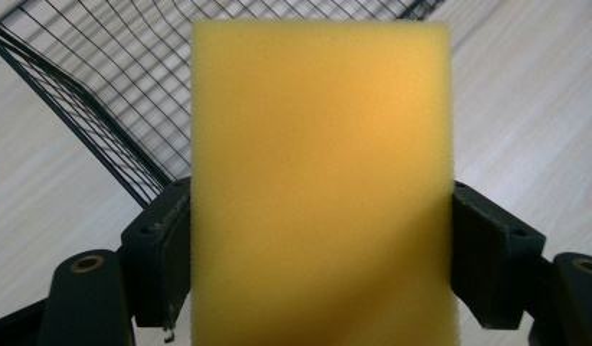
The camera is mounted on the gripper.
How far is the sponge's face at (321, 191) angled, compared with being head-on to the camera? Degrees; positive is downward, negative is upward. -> 5
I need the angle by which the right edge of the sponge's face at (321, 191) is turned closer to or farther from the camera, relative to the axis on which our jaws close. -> 3 degrees farther
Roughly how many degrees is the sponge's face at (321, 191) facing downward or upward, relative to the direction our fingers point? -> 16 degrees up
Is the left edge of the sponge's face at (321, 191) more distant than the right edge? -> no
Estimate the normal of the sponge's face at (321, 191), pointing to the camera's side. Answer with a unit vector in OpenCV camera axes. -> x=0.08, y=0.03, z=-1.00
